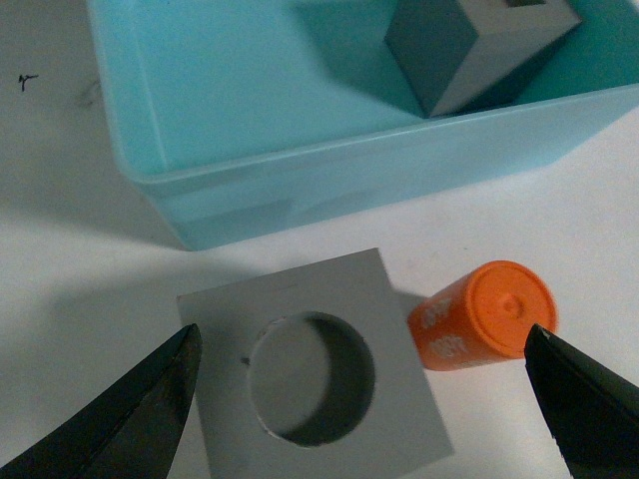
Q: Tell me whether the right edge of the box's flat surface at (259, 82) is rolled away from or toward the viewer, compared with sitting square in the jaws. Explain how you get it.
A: Normal (right, down, forward): x=0.17, y=-0.40, z=-0.90
Line between the fingertips: x=1.00, y=0.02, z=0.02
Result: Away.
